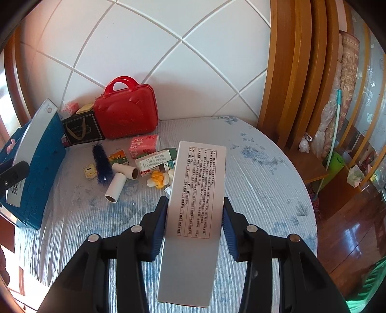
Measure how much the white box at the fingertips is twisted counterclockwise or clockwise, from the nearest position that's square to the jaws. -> 10° clockwise.
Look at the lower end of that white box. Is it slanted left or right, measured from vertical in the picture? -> Left.
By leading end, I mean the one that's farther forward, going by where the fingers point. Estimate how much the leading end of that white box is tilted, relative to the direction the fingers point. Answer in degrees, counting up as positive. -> 55
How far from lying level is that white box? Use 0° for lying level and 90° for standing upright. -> 24°.
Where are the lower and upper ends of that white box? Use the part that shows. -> 181,305 and 205,143
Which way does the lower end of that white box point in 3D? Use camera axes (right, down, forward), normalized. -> [-0.14, 0.91, -0.39]
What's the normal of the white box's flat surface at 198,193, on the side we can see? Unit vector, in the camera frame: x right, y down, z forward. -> [0.02, -0.43, -0.90]
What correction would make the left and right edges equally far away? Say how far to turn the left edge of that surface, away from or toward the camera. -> Turn it 3° away from the camera.
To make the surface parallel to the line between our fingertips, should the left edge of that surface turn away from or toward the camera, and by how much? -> Turn it 1° away from the camera.
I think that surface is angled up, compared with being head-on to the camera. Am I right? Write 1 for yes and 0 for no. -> 1
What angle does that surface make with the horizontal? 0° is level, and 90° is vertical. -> 21°.
